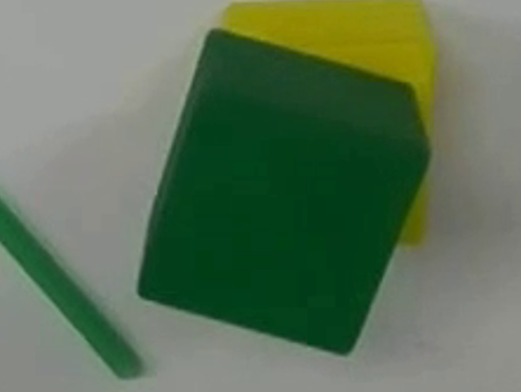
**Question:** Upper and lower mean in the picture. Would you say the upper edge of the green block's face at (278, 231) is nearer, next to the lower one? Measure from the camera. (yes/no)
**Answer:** Yes

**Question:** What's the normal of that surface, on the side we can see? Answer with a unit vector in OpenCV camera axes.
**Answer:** (-0.05, 0.33, -0.94)

